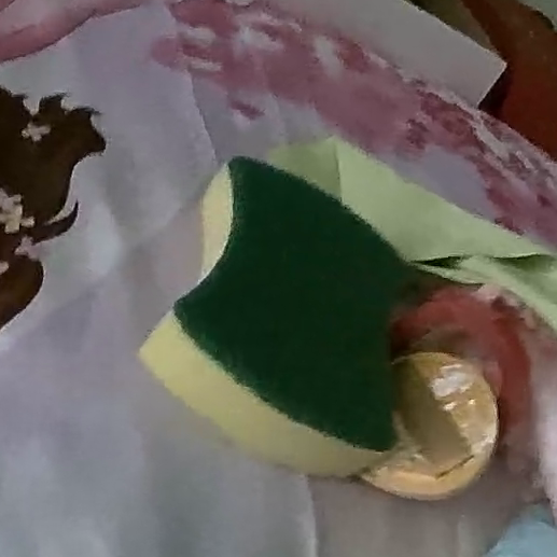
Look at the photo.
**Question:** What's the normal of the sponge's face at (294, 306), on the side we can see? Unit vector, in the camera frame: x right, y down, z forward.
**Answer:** (0.49, -0.57, -0.65)

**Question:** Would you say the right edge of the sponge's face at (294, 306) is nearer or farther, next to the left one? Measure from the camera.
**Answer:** Farther.

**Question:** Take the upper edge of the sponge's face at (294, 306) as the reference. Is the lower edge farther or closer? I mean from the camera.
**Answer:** Closer.

